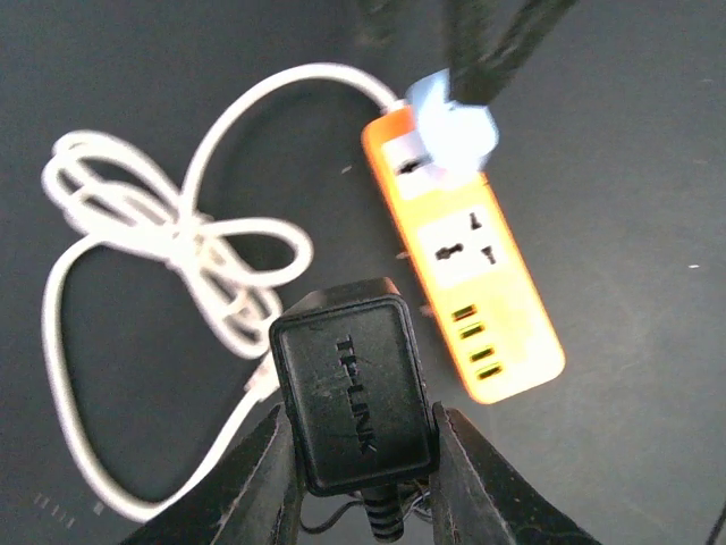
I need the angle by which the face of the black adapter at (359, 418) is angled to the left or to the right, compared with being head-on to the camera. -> left by 2°
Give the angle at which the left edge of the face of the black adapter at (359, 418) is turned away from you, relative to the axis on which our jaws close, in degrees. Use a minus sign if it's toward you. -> 0
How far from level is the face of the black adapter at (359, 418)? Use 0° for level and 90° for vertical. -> 6°
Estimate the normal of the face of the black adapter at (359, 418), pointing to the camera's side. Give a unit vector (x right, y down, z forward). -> x=-0.02, y=-0.05, z=-1.00
